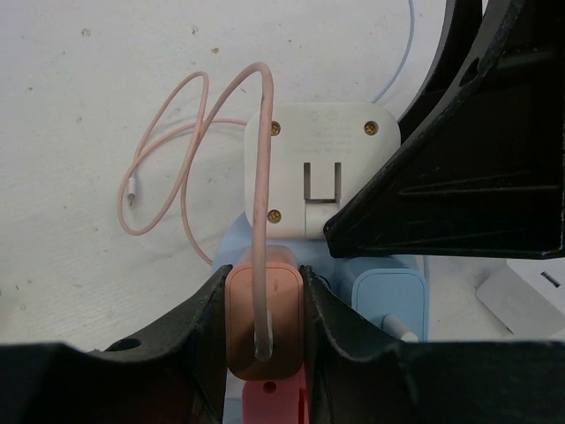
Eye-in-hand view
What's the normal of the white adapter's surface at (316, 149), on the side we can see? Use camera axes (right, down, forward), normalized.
[0.04, 0.01, -1.00]

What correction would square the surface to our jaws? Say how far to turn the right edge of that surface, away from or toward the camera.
Turn it toward the camera by 3°.

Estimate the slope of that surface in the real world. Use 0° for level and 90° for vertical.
18°.

